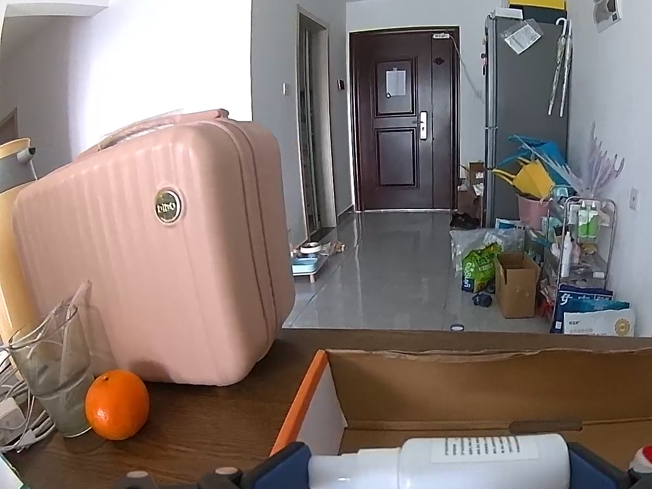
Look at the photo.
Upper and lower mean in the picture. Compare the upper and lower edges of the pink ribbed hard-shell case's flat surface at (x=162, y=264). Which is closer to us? the upper edge
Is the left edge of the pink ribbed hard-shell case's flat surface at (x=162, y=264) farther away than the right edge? yes
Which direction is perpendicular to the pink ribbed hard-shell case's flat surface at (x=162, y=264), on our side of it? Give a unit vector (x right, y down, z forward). x=-0.22, y=0.31, z=-0.93
